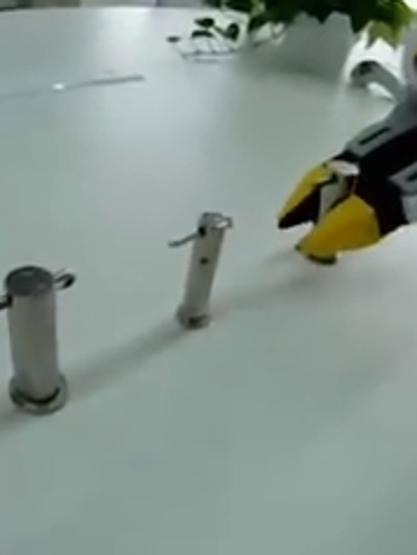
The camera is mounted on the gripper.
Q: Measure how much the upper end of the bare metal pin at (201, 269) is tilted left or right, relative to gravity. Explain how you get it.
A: Ends: upper (213, 211); lower (189, 327)
Axis, lower to upper (right, down, forward): [0.17, -0.78, -0.60]
Up: [0.18, -0.78, -0.60]
Result: Left by 1°
